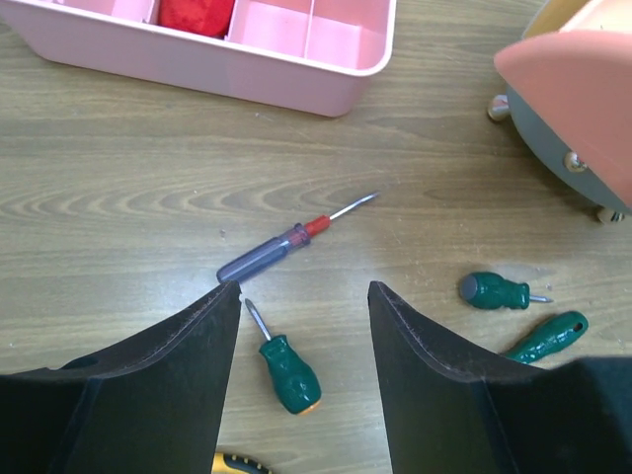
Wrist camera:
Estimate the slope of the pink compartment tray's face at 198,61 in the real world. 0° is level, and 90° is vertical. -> 85 degrees.
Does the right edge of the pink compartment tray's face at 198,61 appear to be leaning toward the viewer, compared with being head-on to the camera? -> Yes.
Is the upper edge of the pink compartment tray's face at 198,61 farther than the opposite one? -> No.
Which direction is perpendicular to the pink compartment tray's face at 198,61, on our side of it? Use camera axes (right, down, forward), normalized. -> (-0.14, 0.98, -0.14)
